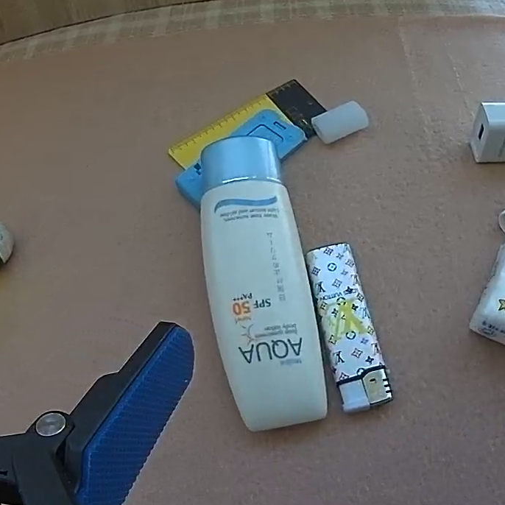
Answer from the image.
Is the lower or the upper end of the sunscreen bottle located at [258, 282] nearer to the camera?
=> lower
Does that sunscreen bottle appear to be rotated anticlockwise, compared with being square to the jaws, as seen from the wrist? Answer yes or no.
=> yes
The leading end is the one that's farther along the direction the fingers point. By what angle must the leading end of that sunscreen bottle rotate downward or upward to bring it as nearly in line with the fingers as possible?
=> turn it down by 48°
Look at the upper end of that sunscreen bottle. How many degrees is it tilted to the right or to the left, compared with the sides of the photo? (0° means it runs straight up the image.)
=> left by 8°
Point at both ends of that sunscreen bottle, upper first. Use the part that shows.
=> [242, 135] and [284, 427]
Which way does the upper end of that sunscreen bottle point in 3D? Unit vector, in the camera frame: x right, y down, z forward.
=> [-0.12, -0.92, 0.36]
